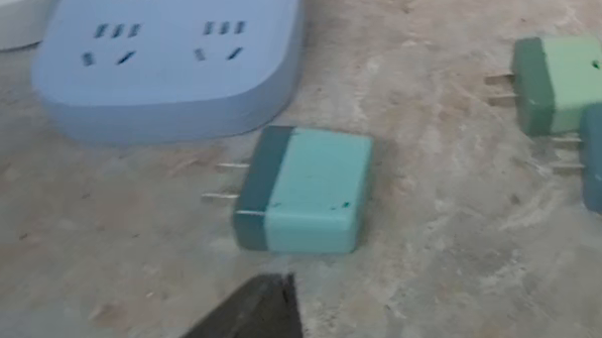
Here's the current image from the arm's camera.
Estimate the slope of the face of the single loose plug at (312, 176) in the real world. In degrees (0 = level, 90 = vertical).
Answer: 4°
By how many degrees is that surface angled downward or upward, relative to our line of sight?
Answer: 32° up
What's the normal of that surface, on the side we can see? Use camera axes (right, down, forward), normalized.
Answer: x=-0.05, y=-0.54, z=-0.84
